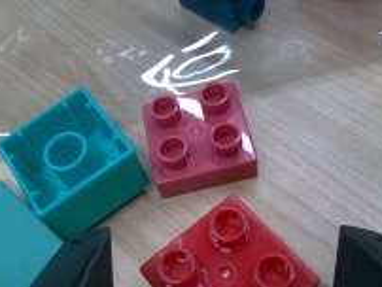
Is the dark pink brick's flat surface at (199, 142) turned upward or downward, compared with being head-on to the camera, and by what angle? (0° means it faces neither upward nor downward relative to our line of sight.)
33° up.
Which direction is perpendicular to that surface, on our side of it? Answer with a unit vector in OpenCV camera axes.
(-0.14, -0.54, -0.83)
